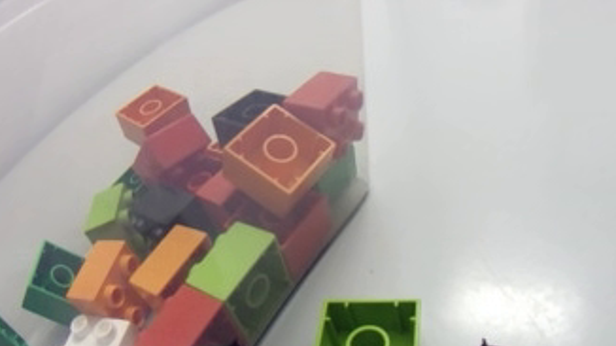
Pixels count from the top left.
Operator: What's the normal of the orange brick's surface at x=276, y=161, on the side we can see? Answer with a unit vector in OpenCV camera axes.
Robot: [0.83, 0.21, -0.52]
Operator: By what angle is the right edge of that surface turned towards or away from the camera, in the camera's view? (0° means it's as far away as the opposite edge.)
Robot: away from the camera by 53°
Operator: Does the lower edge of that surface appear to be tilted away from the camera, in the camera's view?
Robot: yes
